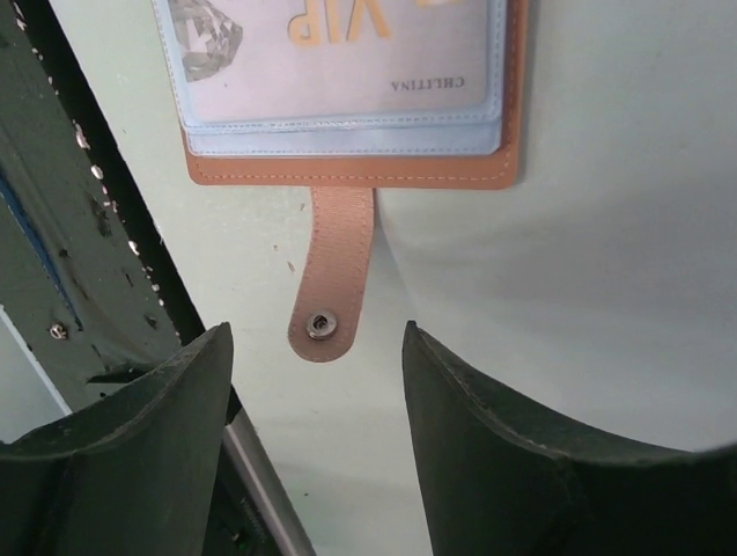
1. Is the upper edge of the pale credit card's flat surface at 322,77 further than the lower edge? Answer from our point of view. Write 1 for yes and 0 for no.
0
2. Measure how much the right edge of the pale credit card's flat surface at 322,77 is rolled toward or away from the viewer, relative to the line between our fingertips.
25 degrees toward
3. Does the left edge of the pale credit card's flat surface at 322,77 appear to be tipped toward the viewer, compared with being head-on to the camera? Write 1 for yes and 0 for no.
0
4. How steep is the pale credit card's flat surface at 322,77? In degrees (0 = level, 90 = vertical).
2 degrees
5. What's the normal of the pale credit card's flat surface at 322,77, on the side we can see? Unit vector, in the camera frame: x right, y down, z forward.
x=-0.35, y=0.49, z=-0.80
